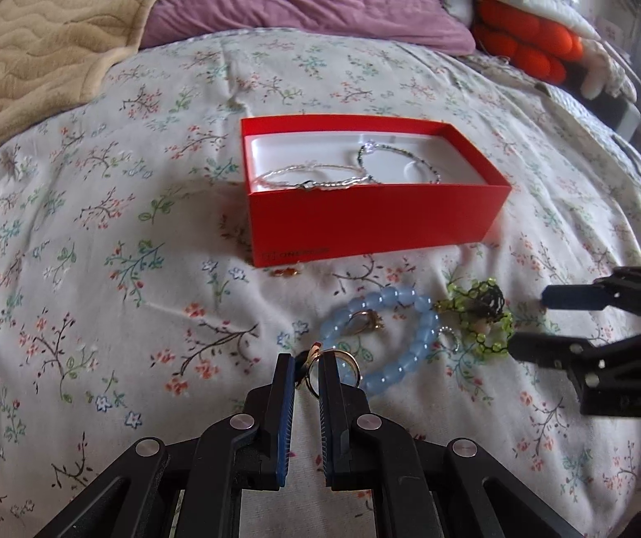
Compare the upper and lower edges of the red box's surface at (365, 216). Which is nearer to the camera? Upper.
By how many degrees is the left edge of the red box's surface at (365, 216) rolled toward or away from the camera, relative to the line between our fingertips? Toward by 12°.
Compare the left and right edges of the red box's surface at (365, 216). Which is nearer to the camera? Left.
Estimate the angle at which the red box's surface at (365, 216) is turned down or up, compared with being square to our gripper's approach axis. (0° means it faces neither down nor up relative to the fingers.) Down by 37°.
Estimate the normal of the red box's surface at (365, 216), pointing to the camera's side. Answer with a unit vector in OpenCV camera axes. x=0.23, y=0.76, z=-0.61
